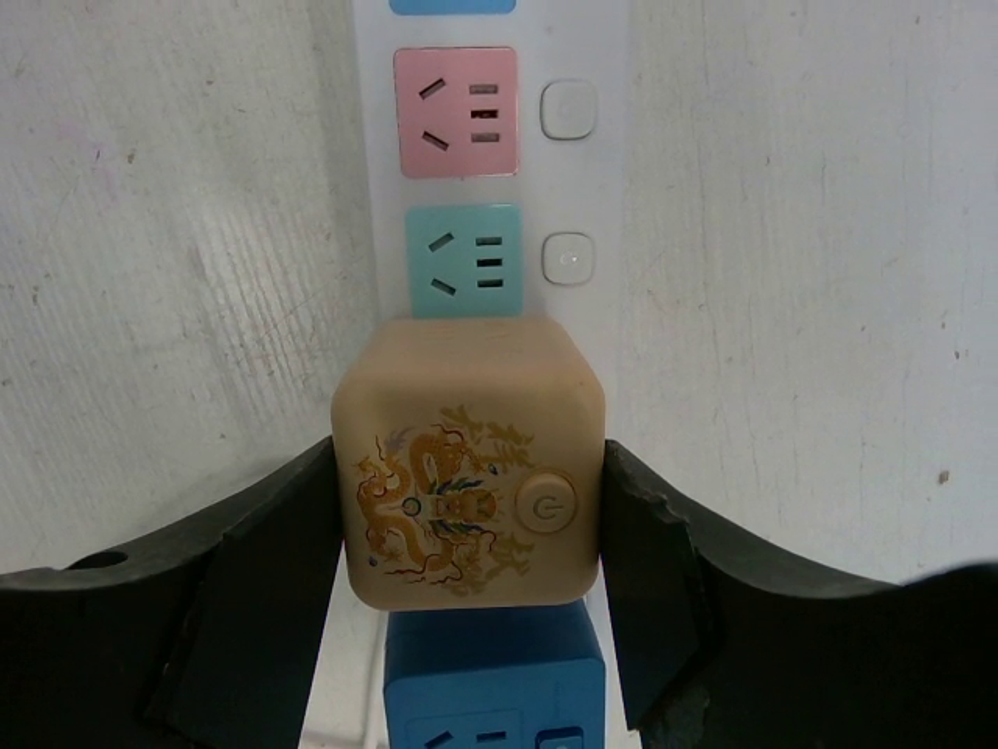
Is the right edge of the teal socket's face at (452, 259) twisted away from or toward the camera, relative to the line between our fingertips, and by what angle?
5° away
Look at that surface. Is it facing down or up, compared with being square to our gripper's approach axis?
up
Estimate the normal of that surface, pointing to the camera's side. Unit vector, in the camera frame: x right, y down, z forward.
x=0.09, y=0.30, z=-0.95
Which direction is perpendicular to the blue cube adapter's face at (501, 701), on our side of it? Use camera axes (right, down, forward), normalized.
x=0.09, y=0.27, z=-0.96
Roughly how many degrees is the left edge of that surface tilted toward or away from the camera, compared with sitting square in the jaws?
5° toward
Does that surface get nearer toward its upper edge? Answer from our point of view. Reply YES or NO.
YES
